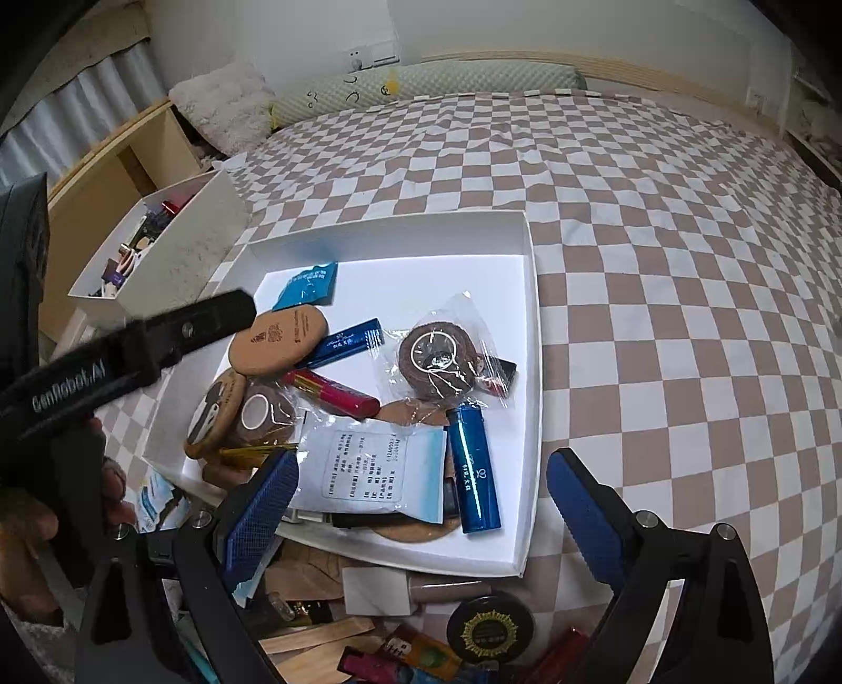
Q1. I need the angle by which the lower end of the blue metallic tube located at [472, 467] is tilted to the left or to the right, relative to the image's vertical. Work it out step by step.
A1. Ends: lower [481, 531]; upper [462, 403]
Result: 8 degrees right.

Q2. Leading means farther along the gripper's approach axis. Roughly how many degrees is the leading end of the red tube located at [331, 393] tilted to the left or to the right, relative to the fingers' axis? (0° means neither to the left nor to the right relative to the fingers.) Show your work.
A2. Ends: left [286, 371]; right [377, 414]
Axis, right to left (right, down, forward): [-0.85, -0.25, 0.46]
Fingers: [0.01, -0.20, 0.98]
Result: 60 degrees left.

